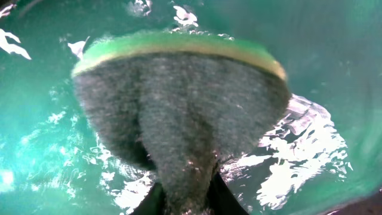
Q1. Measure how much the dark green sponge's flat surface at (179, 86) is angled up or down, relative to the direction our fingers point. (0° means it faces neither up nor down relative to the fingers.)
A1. Down by 3°

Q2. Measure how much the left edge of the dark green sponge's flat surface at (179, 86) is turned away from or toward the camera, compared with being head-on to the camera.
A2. Toward by 1°

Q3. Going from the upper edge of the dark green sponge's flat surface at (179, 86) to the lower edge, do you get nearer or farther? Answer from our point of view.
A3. Farther

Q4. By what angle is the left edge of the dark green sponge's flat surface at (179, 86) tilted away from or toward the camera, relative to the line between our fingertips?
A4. Toward by 4°

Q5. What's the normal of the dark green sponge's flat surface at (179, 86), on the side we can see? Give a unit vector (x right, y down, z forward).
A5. x=0.06, y=0.48, z=-0.87

